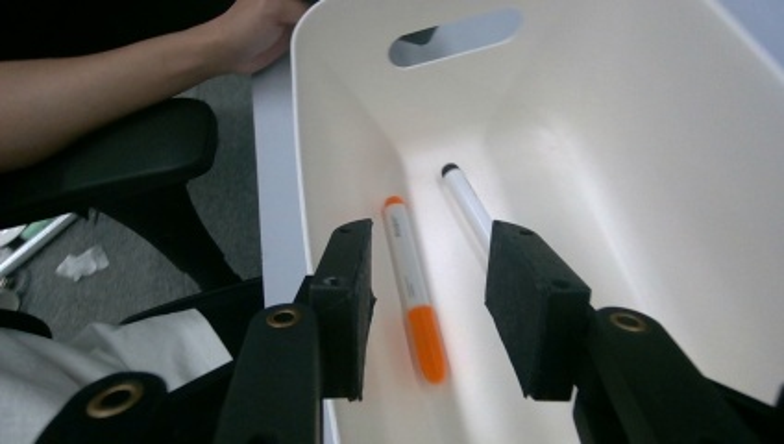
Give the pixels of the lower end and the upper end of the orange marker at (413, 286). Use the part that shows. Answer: (437, 383) and (390, 197)
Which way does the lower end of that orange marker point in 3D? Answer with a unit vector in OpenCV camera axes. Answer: (0.21, 0.86, -0.46)
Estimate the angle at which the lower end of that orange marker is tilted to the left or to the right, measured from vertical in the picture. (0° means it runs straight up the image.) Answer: 14° right
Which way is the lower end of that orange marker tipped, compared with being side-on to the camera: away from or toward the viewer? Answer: toward
